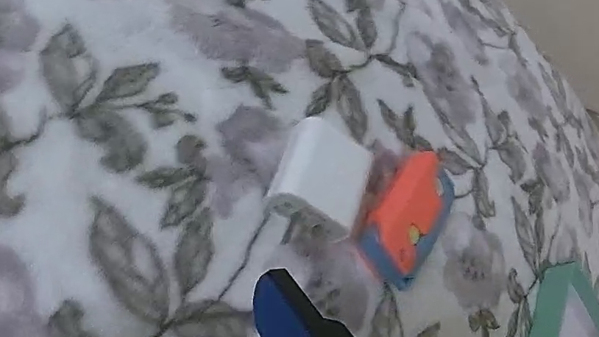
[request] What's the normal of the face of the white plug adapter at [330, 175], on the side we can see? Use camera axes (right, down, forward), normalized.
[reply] (0.45, -0.32, -0.83)
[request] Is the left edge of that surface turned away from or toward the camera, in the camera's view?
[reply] toward the camera
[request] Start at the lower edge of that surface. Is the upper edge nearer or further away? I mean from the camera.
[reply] further away
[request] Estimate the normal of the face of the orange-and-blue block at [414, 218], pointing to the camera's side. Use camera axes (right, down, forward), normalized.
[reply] (0.52, -0.29, -0.80)
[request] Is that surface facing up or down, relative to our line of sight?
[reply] up
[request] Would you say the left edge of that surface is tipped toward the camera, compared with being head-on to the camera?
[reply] yes
